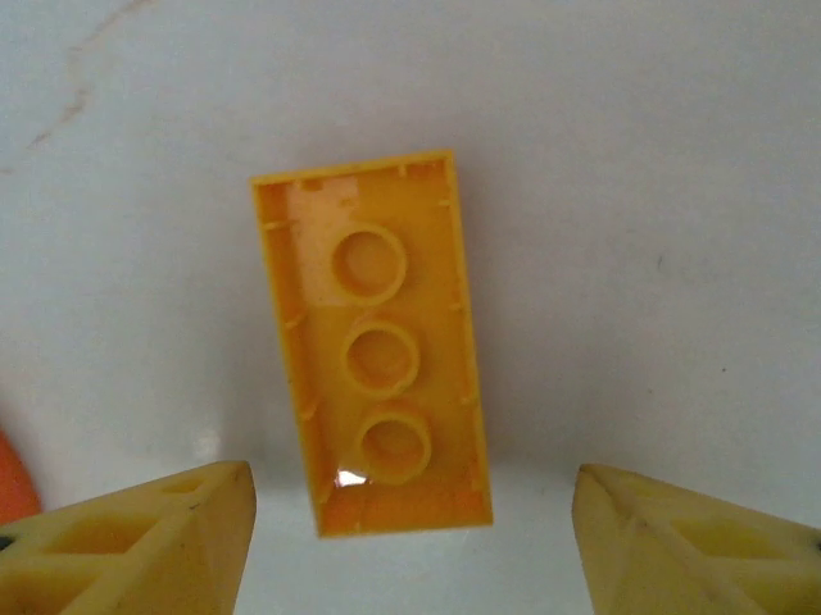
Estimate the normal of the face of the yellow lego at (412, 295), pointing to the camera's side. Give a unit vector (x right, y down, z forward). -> x=-0.12, y=0.23, z=-0.96
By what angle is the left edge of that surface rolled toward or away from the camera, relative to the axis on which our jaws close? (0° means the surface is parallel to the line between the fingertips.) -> Away by 7°
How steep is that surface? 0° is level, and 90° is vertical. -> 4°
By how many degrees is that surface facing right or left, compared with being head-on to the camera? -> Left by 7°
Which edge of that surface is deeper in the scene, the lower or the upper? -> Lower
